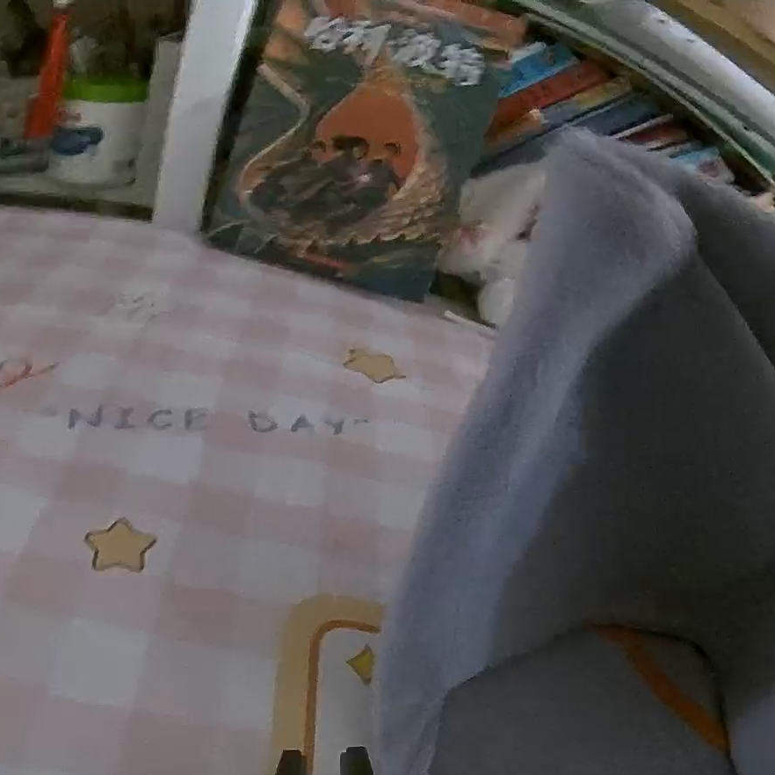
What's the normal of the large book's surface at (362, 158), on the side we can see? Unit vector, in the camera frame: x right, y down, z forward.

[-0.14, 0.19, -0.97]

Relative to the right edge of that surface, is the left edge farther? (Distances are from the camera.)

yes

